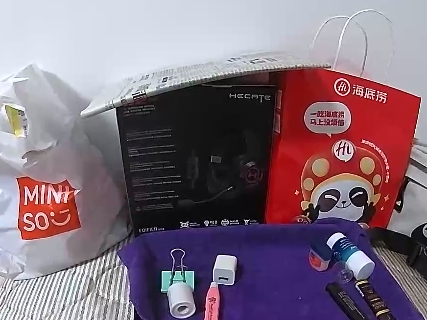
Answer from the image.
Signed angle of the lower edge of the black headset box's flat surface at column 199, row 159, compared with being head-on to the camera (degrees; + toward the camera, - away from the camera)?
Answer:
-18
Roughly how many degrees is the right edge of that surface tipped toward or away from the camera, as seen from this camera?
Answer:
Away from the camera by 5 degrees
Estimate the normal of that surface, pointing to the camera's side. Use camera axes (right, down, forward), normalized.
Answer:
x=0.12, y=0.31, z=-0.94
